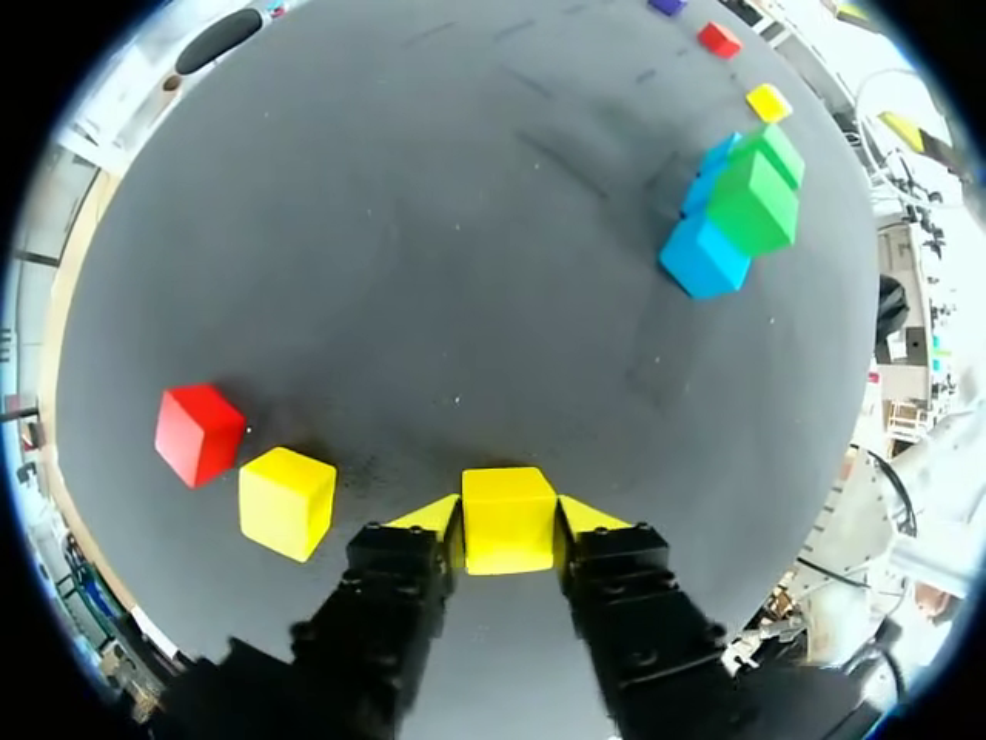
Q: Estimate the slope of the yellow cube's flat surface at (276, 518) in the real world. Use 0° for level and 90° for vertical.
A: 4°
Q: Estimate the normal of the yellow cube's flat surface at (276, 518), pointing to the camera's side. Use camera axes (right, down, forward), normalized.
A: (0.17, 0.04, -0.98)
